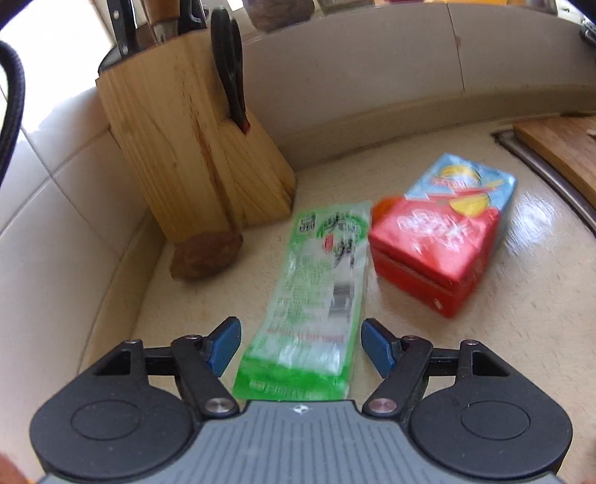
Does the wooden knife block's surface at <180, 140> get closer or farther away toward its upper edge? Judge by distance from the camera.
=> closer
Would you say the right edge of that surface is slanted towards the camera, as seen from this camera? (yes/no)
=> yes
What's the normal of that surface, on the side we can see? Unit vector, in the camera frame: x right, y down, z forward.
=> (-0.08, 0.70, -0.71)
